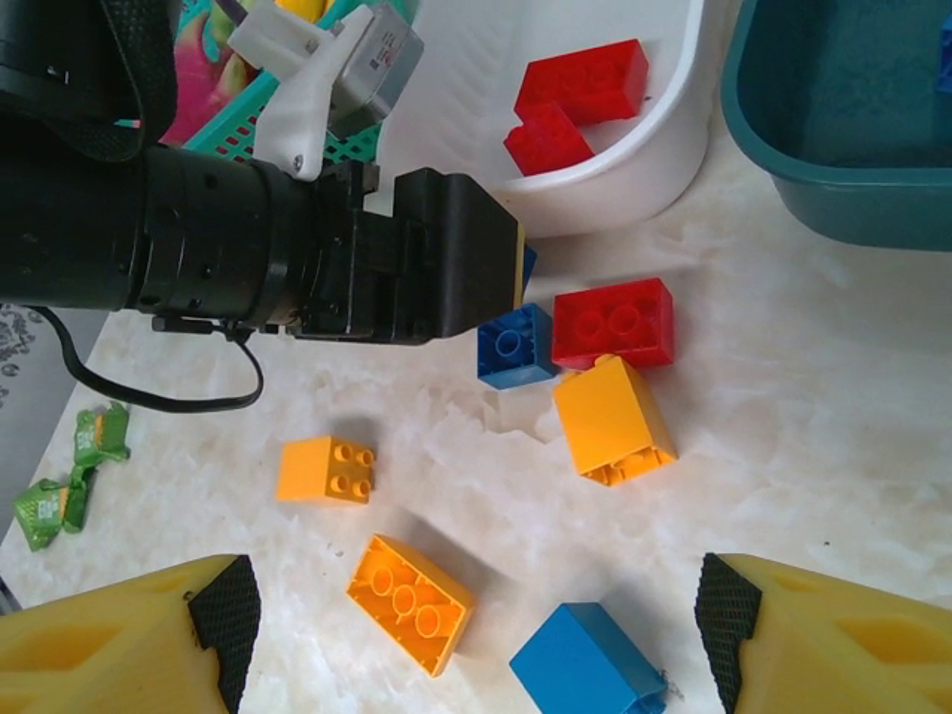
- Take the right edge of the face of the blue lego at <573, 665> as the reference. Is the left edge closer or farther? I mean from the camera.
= farther
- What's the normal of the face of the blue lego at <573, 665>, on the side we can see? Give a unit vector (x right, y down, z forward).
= (-0.57, -0.32, -0.76)
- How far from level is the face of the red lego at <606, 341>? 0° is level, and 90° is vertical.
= 4 deg
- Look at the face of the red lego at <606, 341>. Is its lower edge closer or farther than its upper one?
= closer
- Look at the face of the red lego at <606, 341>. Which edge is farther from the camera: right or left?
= the left edge
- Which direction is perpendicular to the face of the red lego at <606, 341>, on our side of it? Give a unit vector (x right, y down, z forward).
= (-0.52, -0.27, -0.81)
